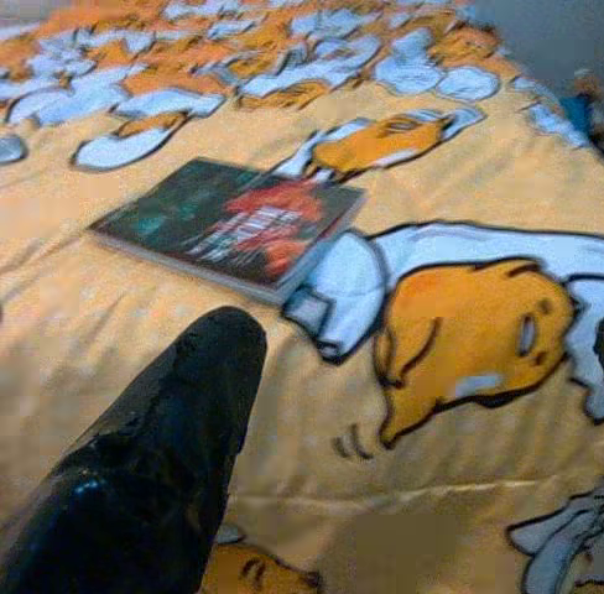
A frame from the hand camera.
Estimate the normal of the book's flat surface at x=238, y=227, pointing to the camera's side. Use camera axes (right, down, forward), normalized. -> x=-0.18, y=-0.75, z=-0.64
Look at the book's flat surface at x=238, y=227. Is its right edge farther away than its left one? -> no
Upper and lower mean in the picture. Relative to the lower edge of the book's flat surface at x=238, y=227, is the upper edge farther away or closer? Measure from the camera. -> farther away
